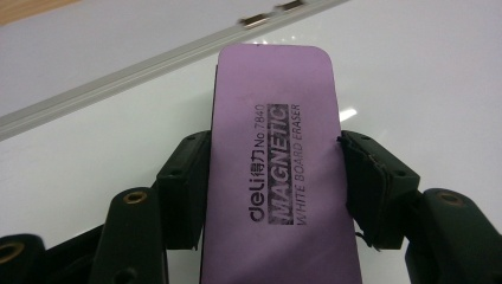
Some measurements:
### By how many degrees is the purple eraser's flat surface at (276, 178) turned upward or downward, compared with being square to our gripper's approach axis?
40° up

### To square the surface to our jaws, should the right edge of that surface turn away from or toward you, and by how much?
turn it 3° toward me

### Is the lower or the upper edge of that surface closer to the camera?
lower

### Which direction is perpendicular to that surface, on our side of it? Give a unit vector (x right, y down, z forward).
[0.06, -0.38, -0.92]

